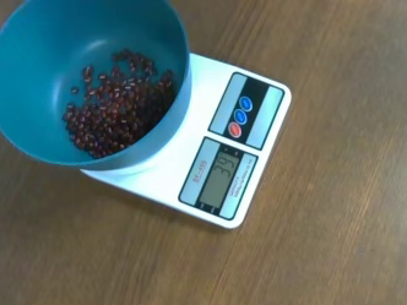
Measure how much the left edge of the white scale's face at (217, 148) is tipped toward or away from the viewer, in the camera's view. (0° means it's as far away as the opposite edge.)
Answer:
Away by 6 degrees
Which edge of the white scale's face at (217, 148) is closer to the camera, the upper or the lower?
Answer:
Lower
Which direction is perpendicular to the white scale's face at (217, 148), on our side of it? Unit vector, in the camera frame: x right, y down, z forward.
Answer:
(-0.14, -0.34, -0.93)
